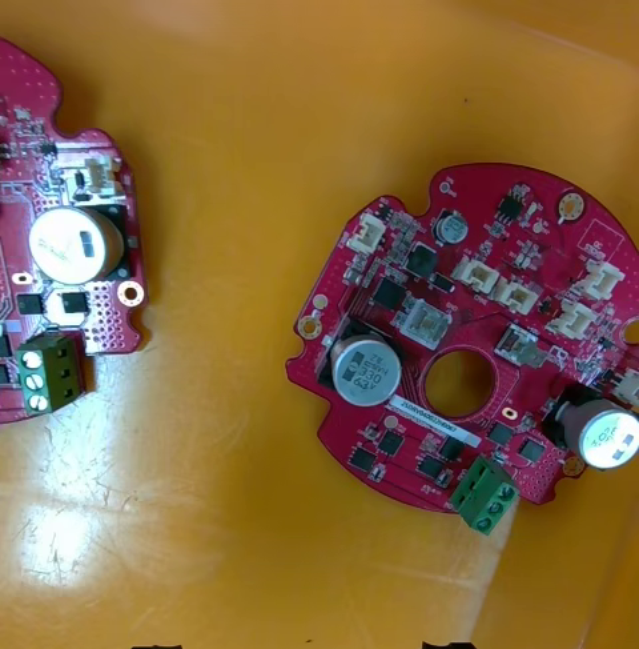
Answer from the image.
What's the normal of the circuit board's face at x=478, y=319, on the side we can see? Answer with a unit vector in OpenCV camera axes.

[0.04, 0.17, -0.99]

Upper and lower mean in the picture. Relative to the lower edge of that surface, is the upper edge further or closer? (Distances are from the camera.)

closer

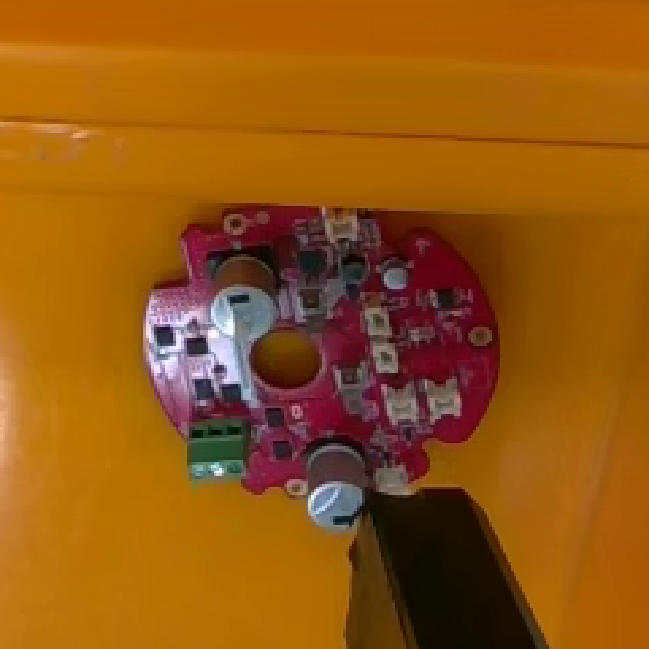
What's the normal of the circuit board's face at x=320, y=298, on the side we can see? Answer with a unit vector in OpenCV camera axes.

[0.01, 0.57, -0.82]

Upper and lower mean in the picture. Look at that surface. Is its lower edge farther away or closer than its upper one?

farther away

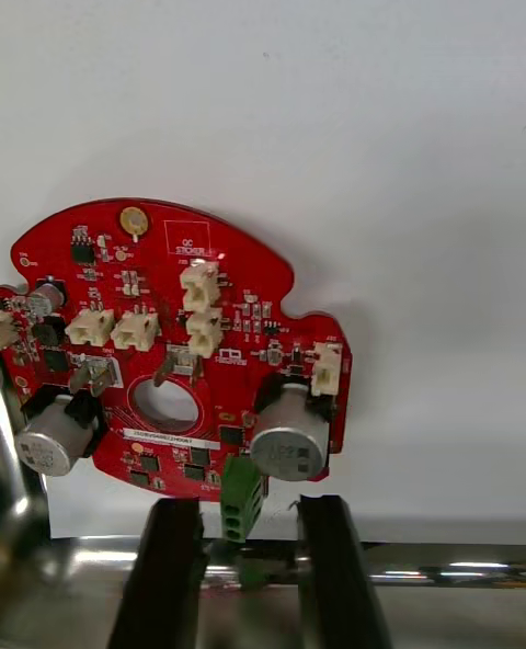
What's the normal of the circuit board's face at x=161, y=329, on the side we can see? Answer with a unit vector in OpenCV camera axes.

[-0.04, 0.50, -0.86]

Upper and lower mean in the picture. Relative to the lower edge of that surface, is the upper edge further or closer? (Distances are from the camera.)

closer

